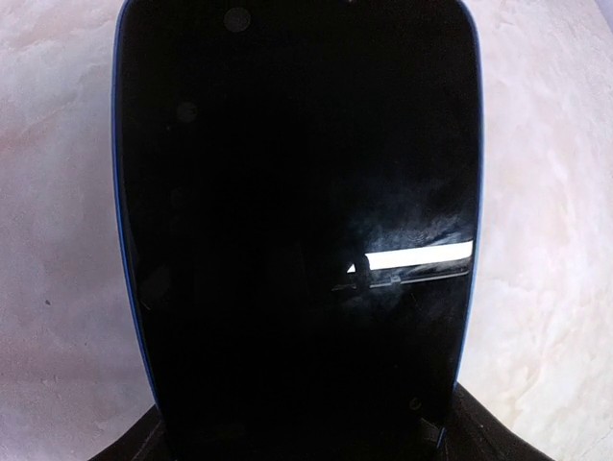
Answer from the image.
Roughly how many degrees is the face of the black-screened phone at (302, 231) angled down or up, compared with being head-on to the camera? down by 10 deg
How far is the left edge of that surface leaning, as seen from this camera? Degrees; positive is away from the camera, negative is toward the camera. -6
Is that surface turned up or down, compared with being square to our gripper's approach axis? up
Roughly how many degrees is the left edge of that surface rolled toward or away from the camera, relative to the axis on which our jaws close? toward the camera by 7 deg
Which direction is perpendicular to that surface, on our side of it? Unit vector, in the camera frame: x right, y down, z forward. (0.11, 0.16, -0.98)
